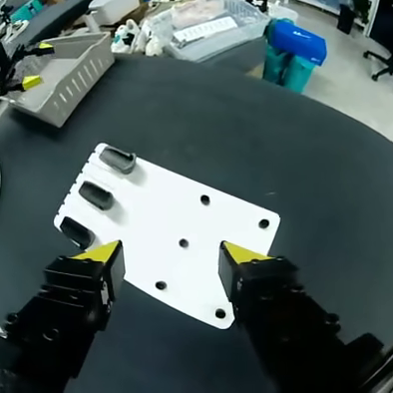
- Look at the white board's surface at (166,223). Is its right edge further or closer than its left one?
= Closer
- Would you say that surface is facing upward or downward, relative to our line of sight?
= Up
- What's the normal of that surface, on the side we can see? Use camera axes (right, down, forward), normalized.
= (-0.09, -0.29, -0.95)
